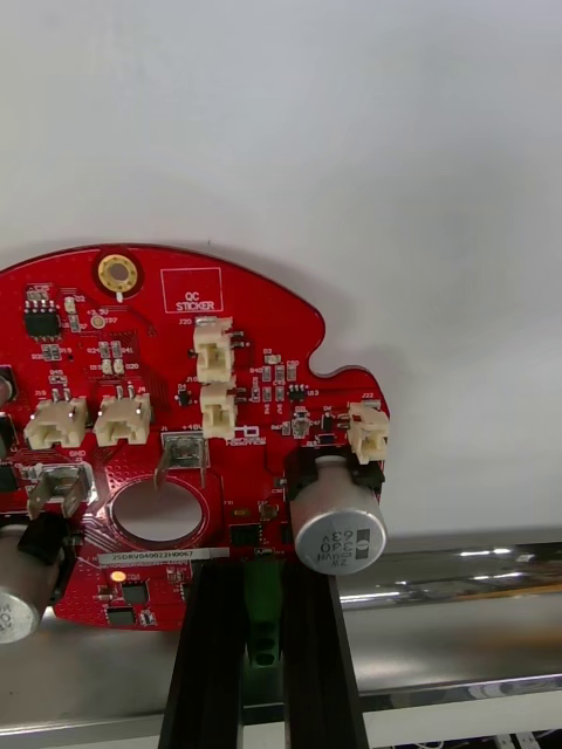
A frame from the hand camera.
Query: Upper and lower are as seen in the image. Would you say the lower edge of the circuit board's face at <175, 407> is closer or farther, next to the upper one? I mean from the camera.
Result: Farther.
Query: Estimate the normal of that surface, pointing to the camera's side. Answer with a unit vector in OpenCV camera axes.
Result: [0.10, 0.44, -0.89]
